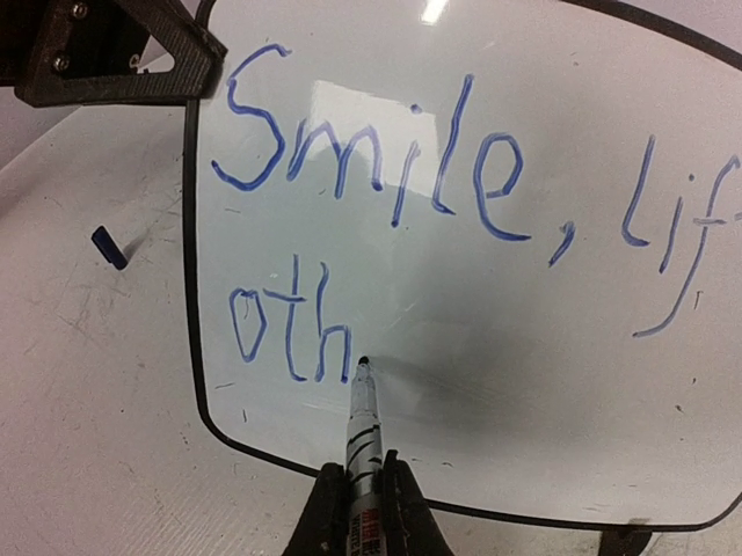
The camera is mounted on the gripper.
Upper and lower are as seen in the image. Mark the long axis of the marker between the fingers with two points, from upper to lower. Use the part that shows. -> (362, 357) and (366, 555)
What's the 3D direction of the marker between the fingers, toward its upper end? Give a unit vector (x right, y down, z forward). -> (-0.03, -0.31, 0.95)
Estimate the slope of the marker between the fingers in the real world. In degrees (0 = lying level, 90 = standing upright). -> 36 degrees
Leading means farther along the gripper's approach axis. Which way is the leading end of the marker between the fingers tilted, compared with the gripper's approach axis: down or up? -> down
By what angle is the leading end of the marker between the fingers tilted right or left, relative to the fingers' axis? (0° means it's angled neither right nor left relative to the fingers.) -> left by 1 degree
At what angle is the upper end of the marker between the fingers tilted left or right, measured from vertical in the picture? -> left by 1 degree
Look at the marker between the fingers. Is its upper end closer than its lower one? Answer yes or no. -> no
